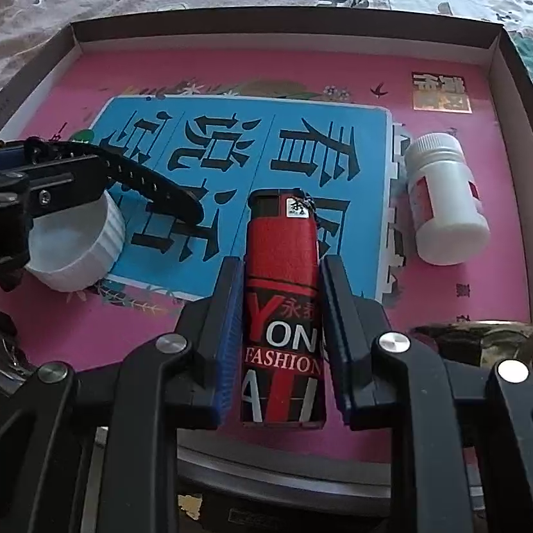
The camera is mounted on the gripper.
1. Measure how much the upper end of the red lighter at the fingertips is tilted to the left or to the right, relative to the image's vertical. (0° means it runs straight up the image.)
0°
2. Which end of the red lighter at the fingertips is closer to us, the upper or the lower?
The lower end
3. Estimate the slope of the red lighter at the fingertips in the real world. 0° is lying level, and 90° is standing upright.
4°
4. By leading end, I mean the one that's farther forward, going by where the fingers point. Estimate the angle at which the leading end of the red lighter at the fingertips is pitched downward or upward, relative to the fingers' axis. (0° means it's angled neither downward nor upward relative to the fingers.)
Upward by 39°
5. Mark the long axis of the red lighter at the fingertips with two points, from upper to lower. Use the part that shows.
[283, 189] and [281, 428]
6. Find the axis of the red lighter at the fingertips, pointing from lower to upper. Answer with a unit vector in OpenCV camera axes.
[0.03, -0.93, 0.37]
